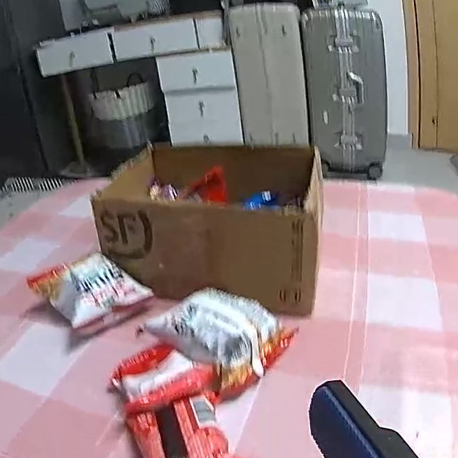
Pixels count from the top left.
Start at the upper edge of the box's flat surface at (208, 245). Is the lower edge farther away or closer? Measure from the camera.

farther away

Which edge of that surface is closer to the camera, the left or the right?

the right edge

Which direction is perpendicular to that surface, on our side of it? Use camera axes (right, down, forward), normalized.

x=-0.26, y=0.49, z=-0.83

